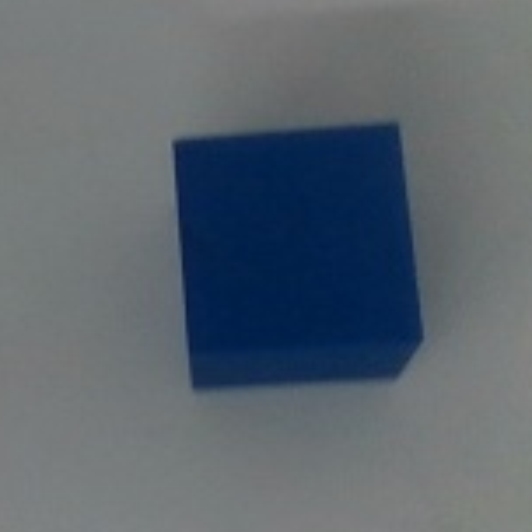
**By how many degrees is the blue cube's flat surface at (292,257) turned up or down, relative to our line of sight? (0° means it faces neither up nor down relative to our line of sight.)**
13° up

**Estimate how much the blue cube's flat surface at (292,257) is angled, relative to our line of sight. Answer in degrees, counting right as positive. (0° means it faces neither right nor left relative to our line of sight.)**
1

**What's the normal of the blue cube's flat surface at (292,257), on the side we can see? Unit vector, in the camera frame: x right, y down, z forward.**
(0.00, -0.22, -0.98)

